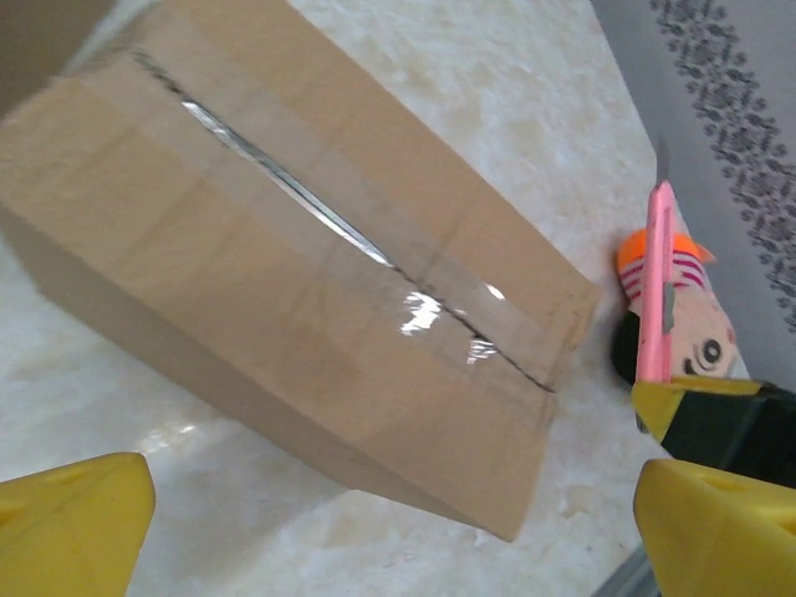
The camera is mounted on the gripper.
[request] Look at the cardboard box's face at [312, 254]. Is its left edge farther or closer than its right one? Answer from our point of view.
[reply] closer
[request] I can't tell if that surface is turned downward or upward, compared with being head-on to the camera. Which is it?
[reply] upward
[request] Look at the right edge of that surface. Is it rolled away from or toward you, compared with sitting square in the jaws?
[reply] away from me
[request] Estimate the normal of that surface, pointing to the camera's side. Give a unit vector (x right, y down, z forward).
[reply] [0.48, -0.21, -0.85]
